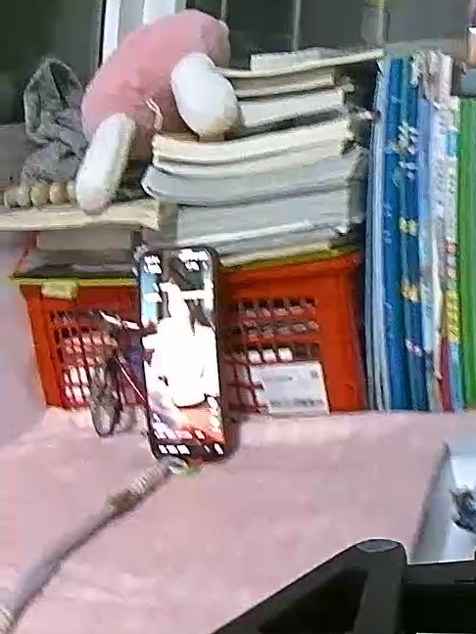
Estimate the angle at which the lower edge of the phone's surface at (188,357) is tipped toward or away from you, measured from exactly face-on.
4 degrees away
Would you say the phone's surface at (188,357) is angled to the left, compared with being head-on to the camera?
Yep
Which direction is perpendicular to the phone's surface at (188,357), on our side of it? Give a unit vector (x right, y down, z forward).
[-0.39, 0.01, -0.92]
